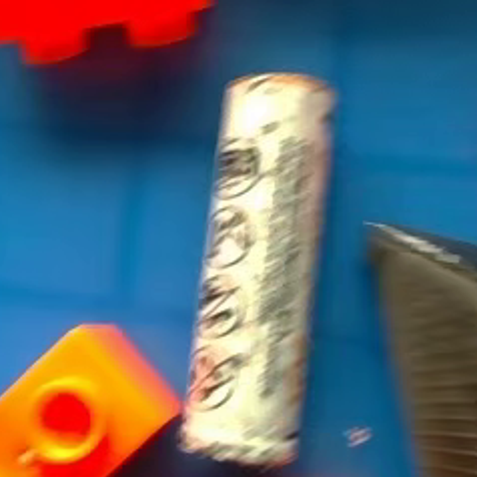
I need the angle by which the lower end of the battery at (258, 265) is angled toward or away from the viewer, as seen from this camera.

toward by 2 deg

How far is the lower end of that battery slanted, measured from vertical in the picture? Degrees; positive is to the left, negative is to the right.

6

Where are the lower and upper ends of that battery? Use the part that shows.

(236, 463) and (278, 73)

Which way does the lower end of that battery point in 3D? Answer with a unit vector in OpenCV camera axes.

x=-0.11, y=0.99, z=-0.07

